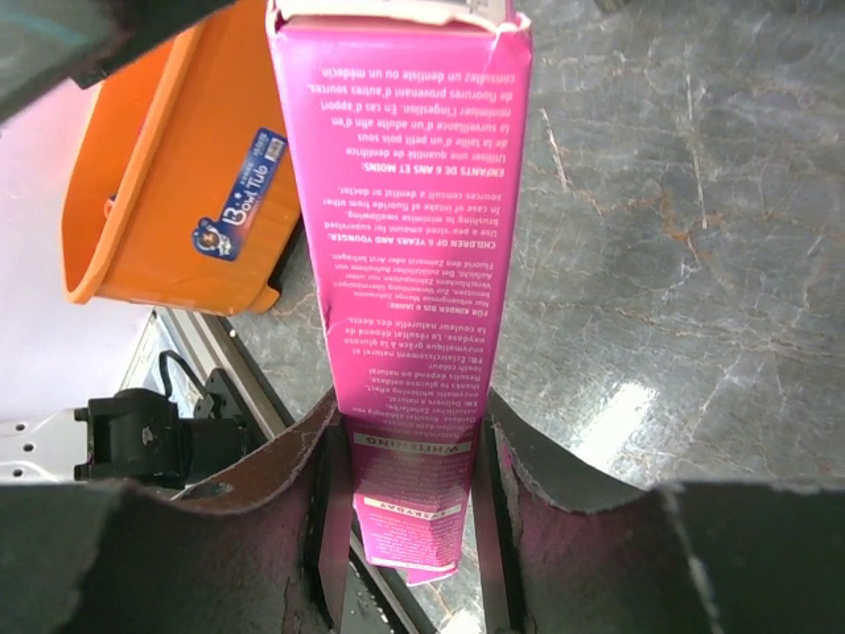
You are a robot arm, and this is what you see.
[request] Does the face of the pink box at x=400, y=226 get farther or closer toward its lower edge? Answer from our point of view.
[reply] farther
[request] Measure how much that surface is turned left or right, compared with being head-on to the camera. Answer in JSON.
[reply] {"direction": "left", "degrees": 7}
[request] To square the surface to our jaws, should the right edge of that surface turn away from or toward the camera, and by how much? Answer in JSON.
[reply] {"turn": "away", "degrees": 5}
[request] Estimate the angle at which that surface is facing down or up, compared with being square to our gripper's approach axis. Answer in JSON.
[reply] {"direction": "up", "degrees": 7}
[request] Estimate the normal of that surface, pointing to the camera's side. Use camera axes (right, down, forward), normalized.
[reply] x=-0.08, y=0.67, z=-0.74
